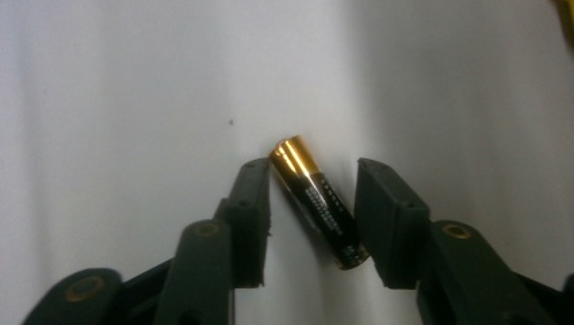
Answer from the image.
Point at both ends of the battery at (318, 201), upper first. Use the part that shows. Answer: (279, 142) and (360, 264)
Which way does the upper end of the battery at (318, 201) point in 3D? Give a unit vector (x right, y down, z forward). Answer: x=-0.55, y=-0.83, z=-0.04
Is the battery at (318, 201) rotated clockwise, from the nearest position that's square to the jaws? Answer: no
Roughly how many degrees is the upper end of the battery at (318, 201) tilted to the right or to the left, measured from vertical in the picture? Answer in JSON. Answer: {"direction": "left", "degrees": 33}
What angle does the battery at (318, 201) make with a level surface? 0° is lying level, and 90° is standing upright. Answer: 3 deg
